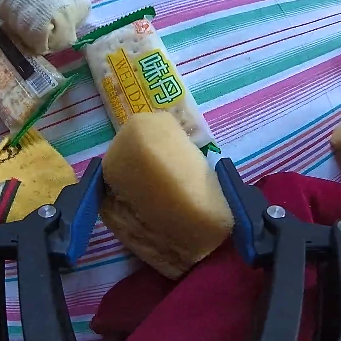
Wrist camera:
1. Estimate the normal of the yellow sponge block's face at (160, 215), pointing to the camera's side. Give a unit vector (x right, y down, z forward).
x=-0.37, y=0.39, z=-0.84
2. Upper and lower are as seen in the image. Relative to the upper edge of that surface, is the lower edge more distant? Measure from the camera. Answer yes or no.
Yes.
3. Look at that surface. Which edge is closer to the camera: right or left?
The right edge.
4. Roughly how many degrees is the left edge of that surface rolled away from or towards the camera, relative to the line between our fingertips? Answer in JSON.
{"direction": "away", "degrees": 24}
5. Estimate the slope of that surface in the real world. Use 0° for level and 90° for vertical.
34°.
